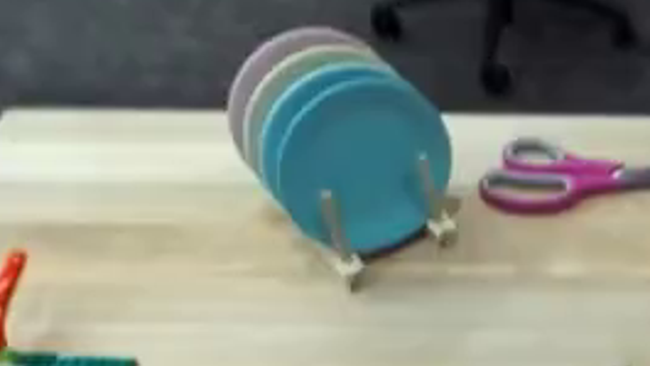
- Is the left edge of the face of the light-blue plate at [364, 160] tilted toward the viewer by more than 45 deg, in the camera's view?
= no
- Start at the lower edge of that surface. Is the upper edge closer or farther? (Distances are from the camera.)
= closer
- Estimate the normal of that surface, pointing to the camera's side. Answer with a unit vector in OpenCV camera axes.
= (0.36, 0.35, -0.86)
